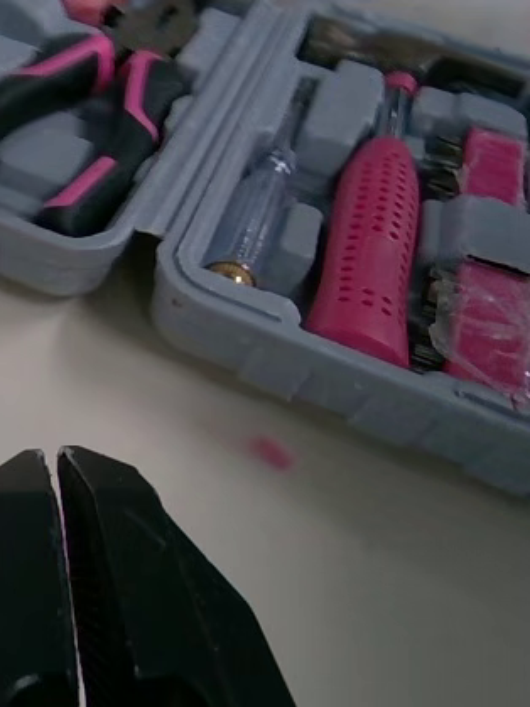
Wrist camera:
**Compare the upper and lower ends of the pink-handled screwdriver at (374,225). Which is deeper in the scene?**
the upper end

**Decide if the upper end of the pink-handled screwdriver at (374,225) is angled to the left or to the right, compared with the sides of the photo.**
to the right

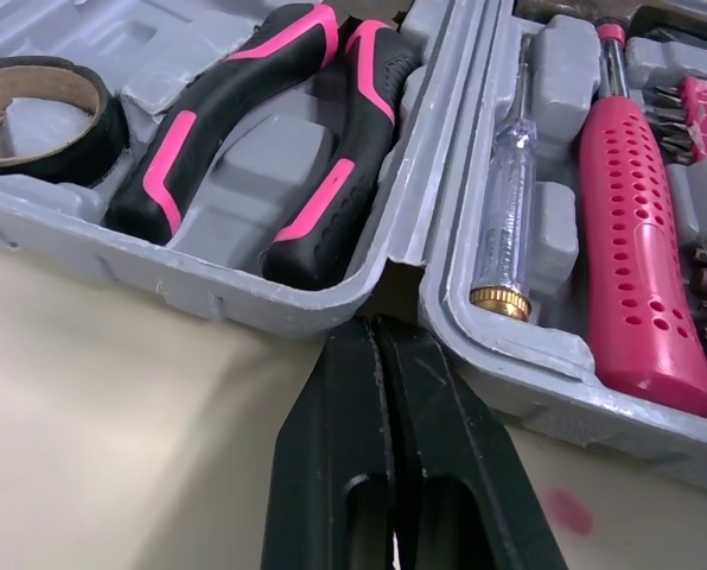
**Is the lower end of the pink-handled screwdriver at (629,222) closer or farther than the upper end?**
closer

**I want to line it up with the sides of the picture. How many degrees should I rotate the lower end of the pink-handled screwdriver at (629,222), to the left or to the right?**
turn it to the left by 7°

